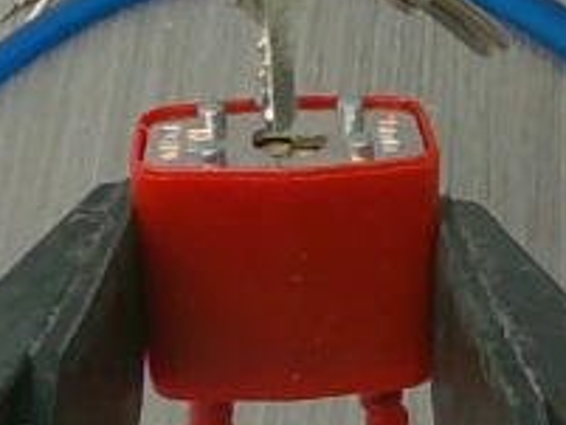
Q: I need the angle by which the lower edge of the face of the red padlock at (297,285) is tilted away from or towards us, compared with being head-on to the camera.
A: away from us by 29°
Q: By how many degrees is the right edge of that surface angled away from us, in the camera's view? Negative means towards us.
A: 3
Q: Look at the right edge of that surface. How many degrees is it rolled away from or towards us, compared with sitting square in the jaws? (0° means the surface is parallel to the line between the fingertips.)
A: away from us by 3°
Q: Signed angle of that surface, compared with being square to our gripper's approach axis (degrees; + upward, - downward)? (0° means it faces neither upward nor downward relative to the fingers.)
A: 31
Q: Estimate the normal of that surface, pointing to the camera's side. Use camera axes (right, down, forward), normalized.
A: [0.04, 0.43, -0.90]
